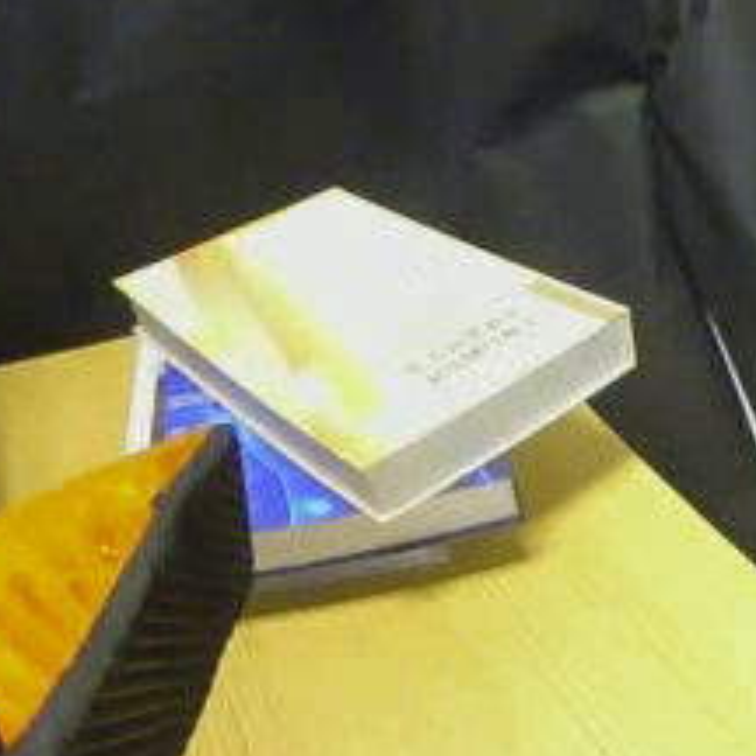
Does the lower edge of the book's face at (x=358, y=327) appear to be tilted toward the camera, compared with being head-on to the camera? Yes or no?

Yes.

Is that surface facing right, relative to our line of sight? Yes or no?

No.

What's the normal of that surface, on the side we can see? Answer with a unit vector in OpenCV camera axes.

(-0.27, -0.73, -0.63)

